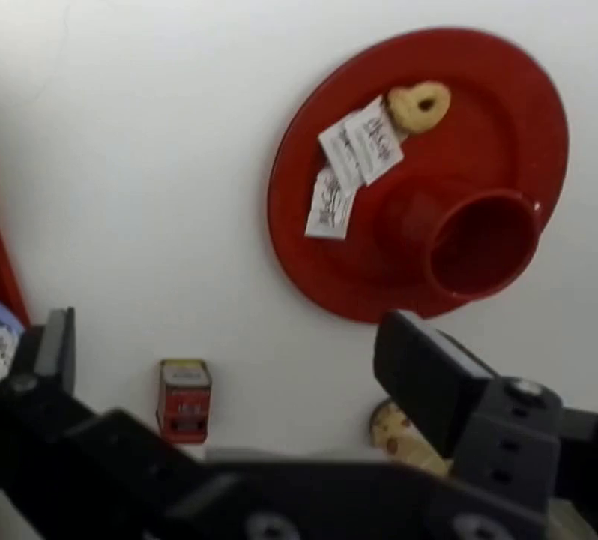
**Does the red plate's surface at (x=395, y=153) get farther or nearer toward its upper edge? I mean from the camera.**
nearer

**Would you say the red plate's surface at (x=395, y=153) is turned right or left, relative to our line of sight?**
right

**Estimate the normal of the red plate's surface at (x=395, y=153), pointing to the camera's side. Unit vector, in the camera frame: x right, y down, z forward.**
[0.37, 0.36, -0.86]

